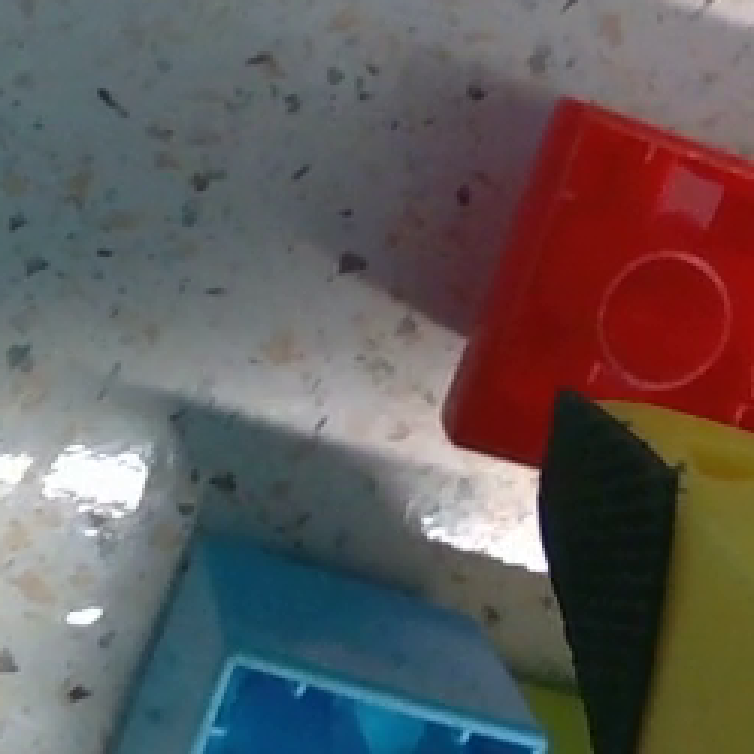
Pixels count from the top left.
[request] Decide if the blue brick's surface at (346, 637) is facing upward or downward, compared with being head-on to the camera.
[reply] up
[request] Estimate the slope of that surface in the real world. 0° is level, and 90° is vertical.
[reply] 87°
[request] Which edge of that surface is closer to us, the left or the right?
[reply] left
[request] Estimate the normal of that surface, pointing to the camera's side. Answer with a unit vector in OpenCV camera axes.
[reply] (0.34, -0.91, -0.24)
